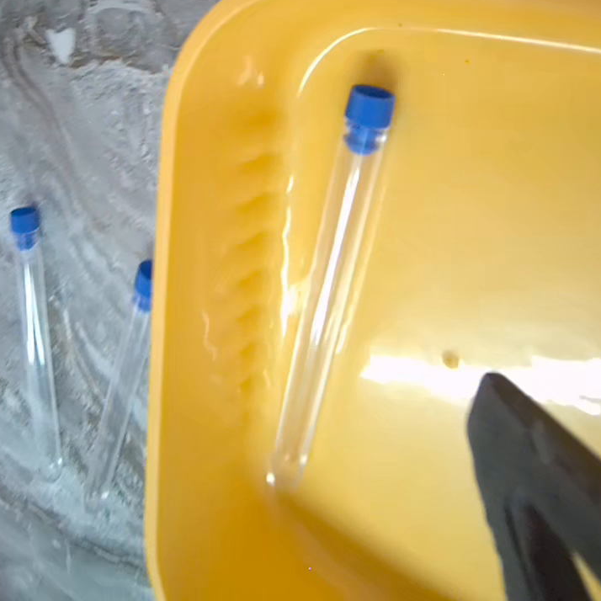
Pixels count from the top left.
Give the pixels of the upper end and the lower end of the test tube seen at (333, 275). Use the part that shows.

(375, 86) and (284, 490)

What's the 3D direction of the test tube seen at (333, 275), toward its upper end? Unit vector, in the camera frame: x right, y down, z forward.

[0.21, -0.80, -0.57]

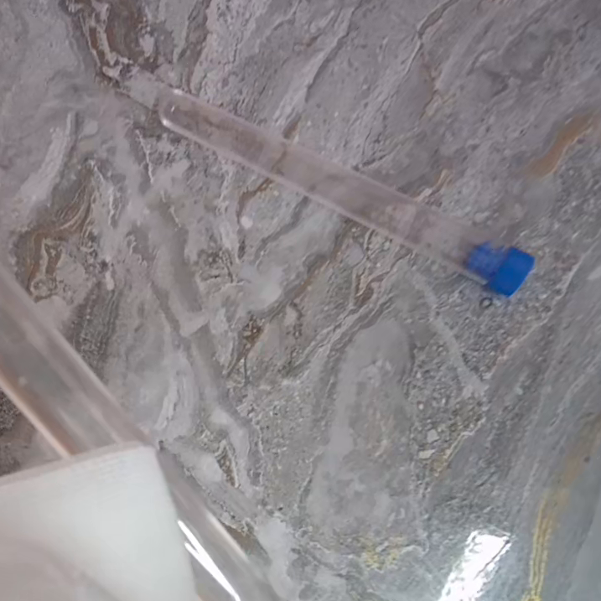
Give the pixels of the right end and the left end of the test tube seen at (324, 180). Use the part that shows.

(526, 277) and (129, 88)

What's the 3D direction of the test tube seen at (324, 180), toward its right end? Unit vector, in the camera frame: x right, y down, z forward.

[0.89, 0.45, -0.07]

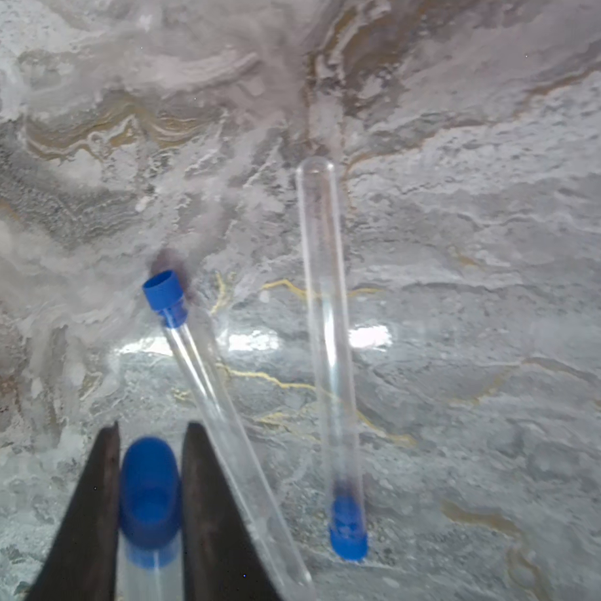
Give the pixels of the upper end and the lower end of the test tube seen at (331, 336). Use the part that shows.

(316, 156) and (350, 560)

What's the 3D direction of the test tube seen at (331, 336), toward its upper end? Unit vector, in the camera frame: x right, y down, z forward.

[-0.06, -0.89, -0.45]

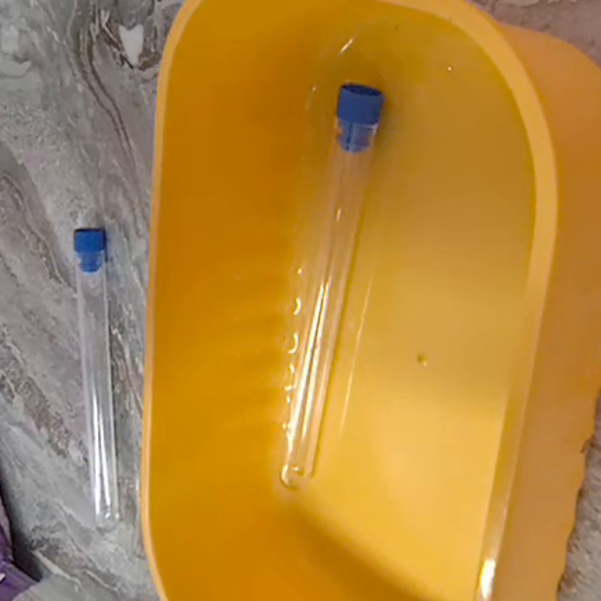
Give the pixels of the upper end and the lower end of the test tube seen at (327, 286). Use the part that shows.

(365, 85) and (290, 487)

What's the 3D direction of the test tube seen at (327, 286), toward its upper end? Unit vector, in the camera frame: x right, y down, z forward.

[0.17, -0.89, -0.43]

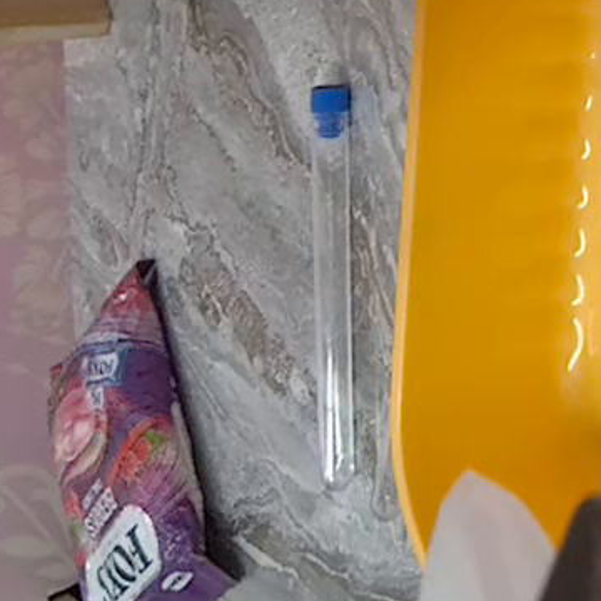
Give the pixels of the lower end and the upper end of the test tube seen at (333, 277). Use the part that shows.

(338, 486) and (329, 85)

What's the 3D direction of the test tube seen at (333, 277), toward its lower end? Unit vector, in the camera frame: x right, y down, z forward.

[0.07, 0.97, 0.21]

